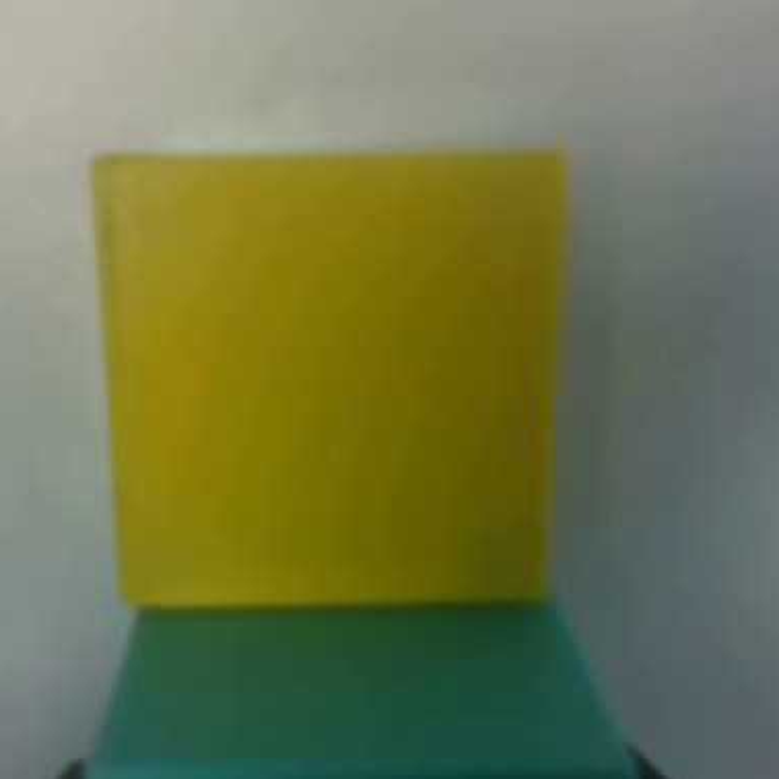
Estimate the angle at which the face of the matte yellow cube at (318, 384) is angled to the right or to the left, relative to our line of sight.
right by 3 degrees
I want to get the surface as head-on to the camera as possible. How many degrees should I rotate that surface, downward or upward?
turn it up by 13 degrees
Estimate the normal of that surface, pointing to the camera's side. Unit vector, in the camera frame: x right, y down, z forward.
[0.11, 0.23, -0.97]
